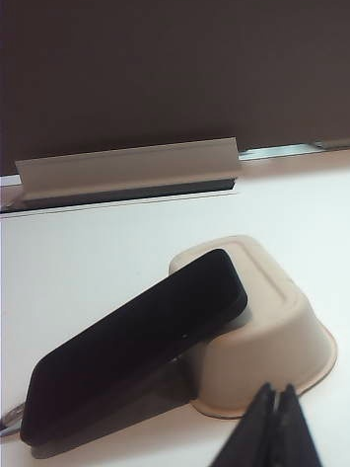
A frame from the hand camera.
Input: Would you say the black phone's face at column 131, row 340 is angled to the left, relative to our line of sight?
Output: yes
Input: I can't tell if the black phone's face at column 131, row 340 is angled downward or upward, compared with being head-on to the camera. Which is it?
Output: upward
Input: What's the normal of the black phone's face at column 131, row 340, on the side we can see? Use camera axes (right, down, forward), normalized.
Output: [-0.56, -0.69, -0.46]
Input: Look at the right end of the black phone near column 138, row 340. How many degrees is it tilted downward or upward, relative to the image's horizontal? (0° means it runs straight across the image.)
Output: upward by 36°
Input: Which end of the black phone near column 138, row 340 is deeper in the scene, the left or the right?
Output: the left end
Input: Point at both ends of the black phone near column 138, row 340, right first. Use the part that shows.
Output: column 238, row 268 and column 14, row 428
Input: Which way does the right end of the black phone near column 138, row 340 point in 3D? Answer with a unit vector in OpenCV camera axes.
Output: [0.81, -0.58, -0.11]
